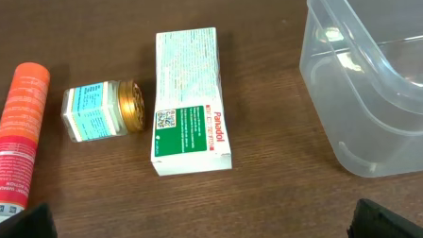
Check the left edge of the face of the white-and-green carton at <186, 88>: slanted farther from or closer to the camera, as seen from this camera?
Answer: farther from the camera
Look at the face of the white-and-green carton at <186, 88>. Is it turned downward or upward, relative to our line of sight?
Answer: upward
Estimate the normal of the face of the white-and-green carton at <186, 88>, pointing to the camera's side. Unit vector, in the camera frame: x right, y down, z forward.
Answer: [-0.16, -0.52, -0.84]
